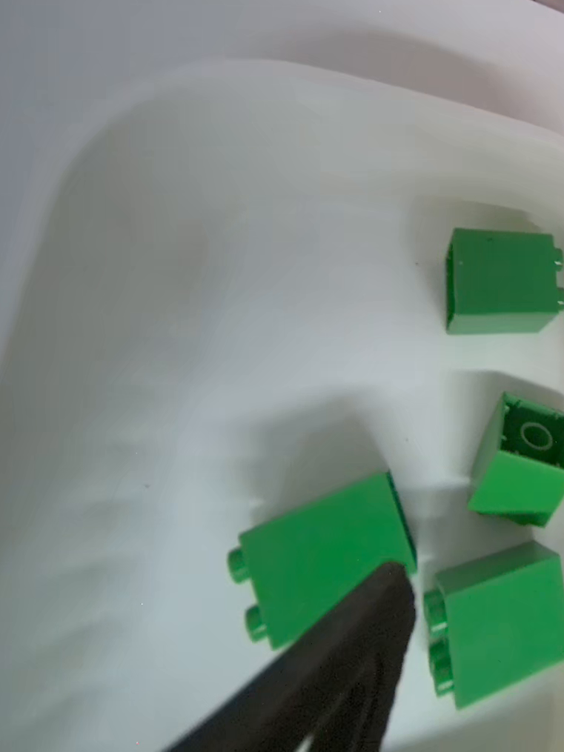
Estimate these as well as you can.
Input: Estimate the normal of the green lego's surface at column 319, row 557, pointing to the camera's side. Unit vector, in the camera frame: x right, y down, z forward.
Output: x=-0.20, y=-0.10, z=-0.97
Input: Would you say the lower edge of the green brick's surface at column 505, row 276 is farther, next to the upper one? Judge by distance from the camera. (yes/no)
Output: no
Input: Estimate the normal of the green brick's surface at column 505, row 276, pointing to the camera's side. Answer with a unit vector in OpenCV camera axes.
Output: x=-0.18, y=-0.12, z=-0.98
